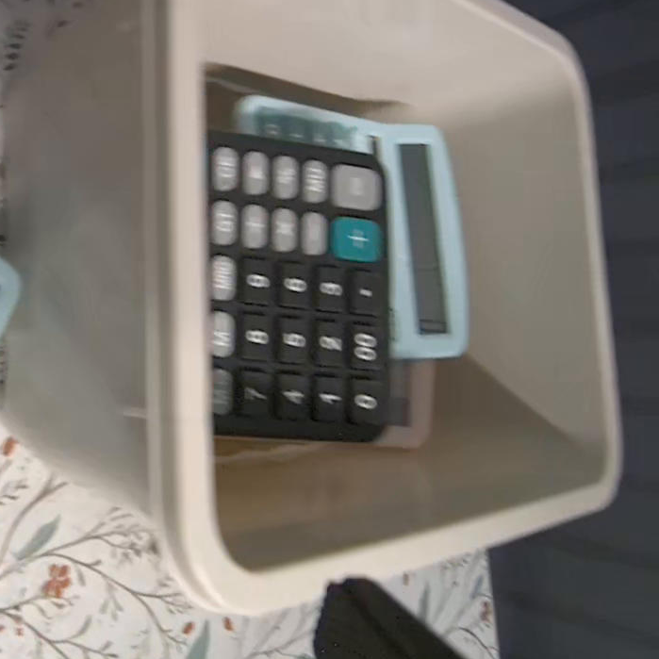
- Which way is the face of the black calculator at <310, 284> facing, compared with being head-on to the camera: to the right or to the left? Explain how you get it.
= Normal (right, down, forward): x=0.64, y=-0.02, z=-0.77
Result: to the right
